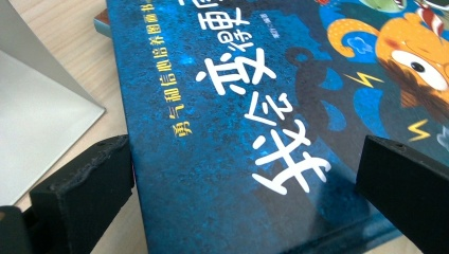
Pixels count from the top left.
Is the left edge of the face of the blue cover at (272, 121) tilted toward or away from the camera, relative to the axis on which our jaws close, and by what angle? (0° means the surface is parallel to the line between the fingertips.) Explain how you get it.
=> Normal (right, down, forward): [0.12, -0.47, -0.87]
Line between the fingertips: [1.00, 0.00, 0.00]
Result: toward the camera by 7 degrees
